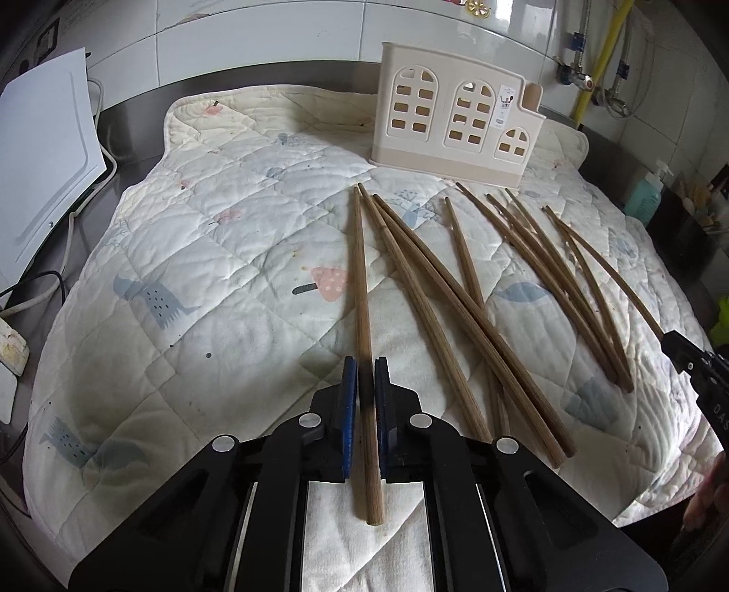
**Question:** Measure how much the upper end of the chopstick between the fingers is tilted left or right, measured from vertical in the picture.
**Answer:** 3 deg left

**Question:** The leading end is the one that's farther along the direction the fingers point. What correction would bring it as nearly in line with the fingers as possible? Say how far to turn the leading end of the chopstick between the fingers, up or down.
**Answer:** turn it 34 deg down

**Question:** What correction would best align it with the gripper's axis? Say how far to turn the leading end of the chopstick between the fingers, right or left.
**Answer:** turn it 4 deg right

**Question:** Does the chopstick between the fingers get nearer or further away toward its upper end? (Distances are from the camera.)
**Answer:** further away

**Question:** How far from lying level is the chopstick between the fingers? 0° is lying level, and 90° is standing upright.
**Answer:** 1 deg

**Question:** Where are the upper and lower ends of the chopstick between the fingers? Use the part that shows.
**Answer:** (356,192) and (374,525)

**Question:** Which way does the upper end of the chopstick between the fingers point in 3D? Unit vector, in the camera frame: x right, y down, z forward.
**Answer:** (-0.05, -0.76, 0.64)

